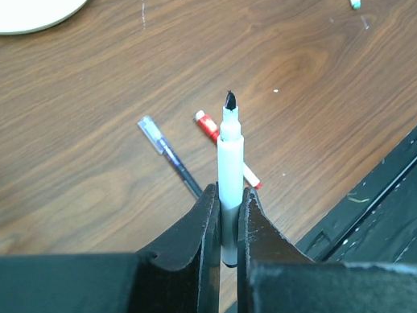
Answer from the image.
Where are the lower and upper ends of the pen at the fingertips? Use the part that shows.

x=229, y=266 and x=231, y=91

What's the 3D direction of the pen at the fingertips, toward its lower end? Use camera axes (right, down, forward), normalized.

[0.03, 0.86, 0.51]

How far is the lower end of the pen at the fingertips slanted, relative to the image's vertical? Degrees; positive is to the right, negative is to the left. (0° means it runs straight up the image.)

-1

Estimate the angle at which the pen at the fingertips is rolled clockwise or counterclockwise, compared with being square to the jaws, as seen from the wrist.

CW by 2°

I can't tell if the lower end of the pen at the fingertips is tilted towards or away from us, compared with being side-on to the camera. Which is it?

away

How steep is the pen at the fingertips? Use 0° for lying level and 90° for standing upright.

44°

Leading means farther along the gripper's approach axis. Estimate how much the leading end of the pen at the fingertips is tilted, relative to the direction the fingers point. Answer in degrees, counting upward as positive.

69

